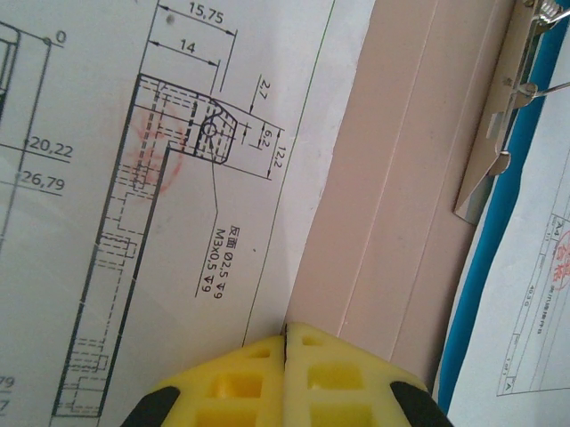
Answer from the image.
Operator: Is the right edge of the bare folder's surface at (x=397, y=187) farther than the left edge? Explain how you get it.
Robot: Normal (right, down, forward): (0.44, 0.16, -0.88)
Result: yes
